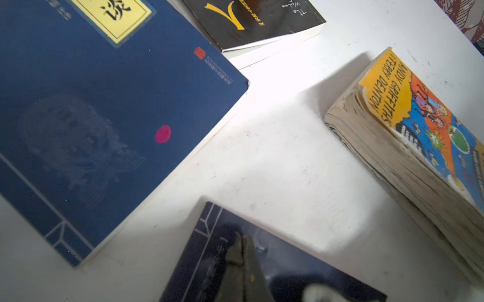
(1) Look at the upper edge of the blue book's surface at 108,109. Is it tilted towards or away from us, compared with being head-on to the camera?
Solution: away from us
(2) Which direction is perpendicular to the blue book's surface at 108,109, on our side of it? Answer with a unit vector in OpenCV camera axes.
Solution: (0.21, -0.22, -0.95)
